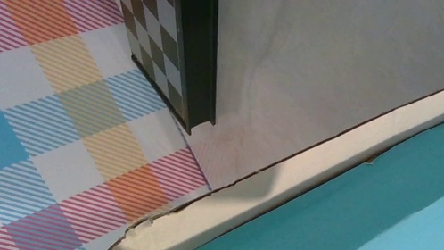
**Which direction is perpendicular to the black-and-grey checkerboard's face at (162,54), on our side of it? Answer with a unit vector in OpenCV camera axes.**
x=-0.85, y=0.36, z=-0.38

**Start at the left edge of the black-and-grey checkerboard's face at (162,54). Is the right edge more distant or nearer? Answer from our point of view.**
Nearer

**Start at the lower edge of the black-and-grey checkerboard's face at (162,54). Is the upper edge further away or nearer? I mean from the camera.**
Nearer

